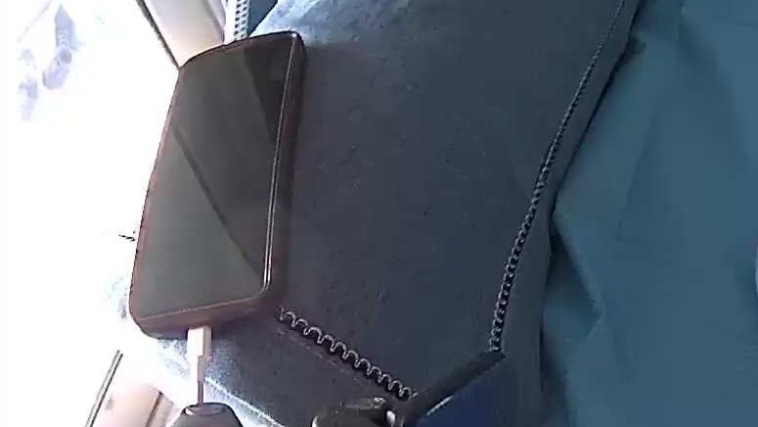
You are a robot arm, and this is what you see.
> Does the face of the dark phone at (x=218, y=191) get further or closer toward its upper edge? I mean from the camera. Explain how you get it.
Normal (right, down, forward): (-0.26, -0.58, -0.77)
Result: further
